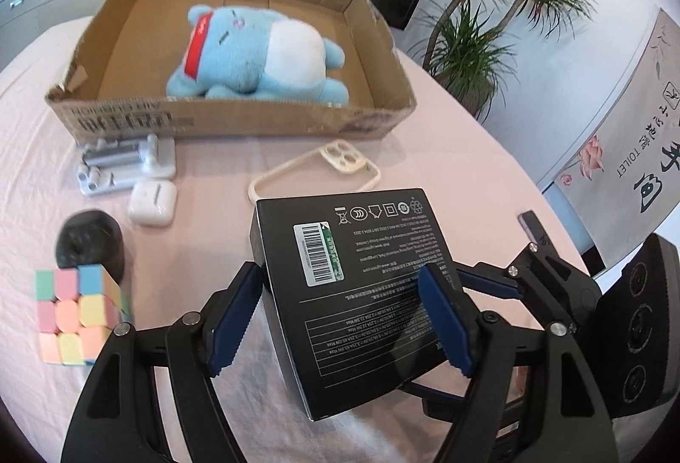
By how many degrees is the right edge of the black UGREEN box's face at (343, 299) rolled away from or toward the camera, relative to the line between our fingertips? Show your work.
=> Normal (right, down, forward): x=0.34, y=-0.30, z=-0.89
Line between the fingertips: x=1.00, y=0.00, z=0.02
Result: away by 18°
